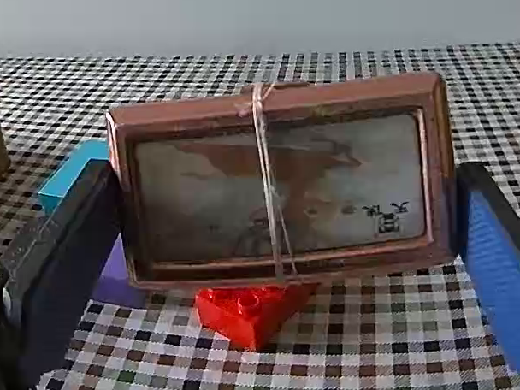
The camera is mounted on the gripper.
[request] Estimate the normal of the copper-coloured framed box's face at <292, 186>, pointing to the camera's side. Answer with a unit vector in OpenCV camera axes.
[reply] [-0.12, 0.24, -0.96]
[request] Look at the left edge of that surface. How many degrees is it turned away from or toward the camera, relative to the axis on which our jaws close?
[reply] away by 5°
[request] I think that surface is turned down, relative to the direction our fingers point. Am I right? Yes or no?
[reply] no
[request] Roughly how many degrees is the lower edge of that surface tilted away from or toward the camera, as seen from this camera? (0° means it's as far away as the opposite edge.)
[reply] away by 13°
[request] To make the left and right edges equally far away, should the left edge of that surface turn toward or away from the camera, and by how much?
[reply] turn it toward the camera by 4°
